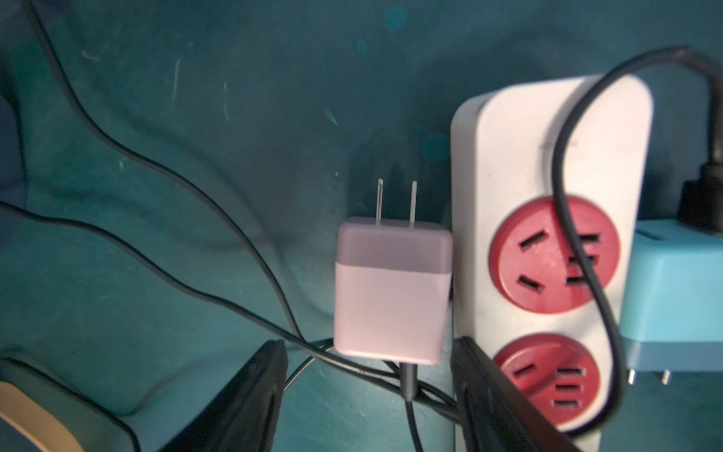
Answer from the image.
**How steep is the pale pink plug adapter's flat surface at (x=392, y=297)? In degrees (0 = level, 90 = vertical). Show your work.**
Normal (right, down, forward): (-0.08, 0.16, -0.98)
Up: (-0.09, 0.32, -0.94)
Result: 9 deg

